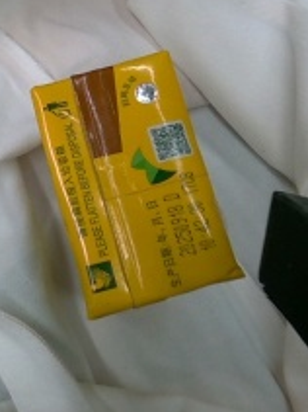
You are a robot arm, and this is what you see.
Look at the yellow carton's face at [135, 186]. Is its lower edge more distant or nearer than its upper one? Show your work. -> Normal (right, down, forward): [0.14, -0.14, -0.98]
Result: Nearer
